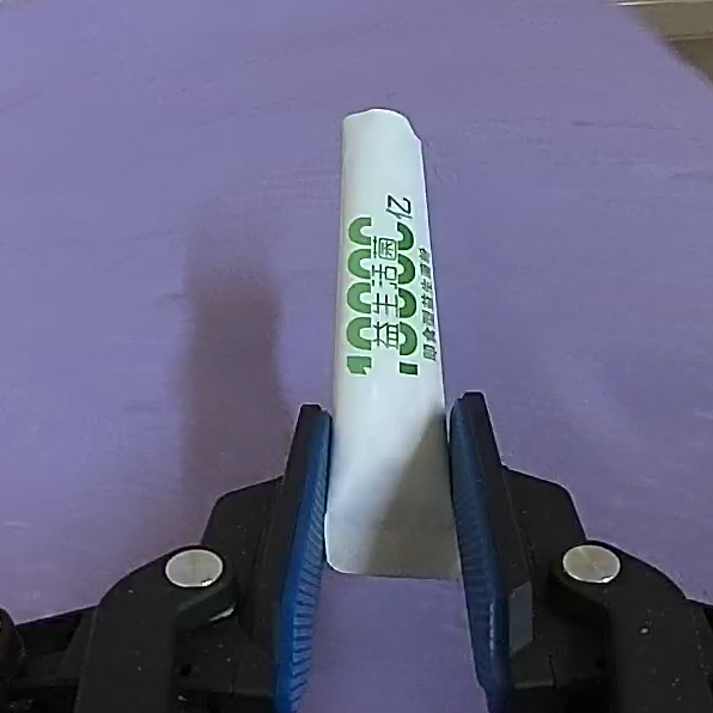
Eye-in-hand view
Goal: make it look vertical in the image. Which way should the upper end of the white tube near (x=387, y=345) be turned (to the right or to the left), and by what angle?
turn it to the right by 1°
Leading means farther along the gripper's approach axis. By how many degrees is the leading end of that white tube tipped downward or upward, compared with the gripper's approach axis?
upward by 42°
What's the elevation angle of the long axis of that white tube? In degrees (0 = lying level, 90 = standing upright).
10°
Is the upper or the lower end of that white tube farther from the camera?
the upper end
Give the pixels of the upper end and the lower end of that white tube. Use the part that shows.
(x=382, y=110) and (x=393, y=579)
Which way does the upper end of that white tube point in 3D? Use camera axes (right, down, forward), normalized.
(0.00, -0.91, 0.41)
